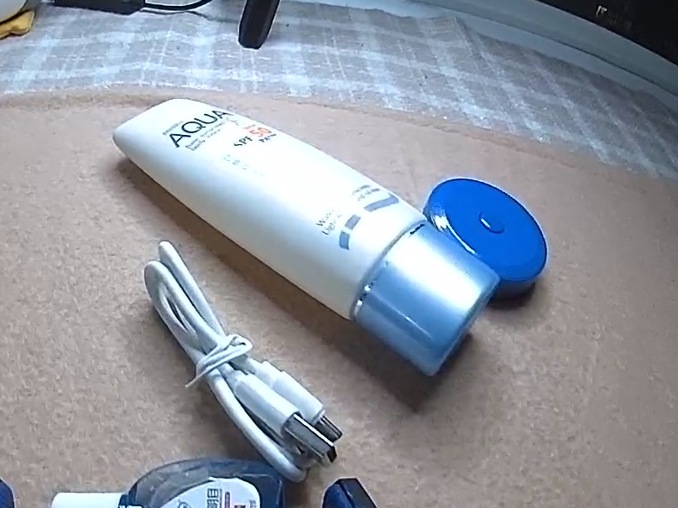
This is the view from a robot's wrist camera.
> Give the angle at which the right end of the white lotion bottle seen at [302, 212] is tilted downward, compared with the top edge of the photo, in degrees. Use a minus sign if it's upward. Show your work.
Ends: right [466, 333]; left [127, 109]
Result: 33
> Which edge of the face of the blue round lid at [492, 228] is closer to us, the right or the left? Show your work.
Normal (right, down, forward): [0.22, -0.65, -0.72]
Result: Left
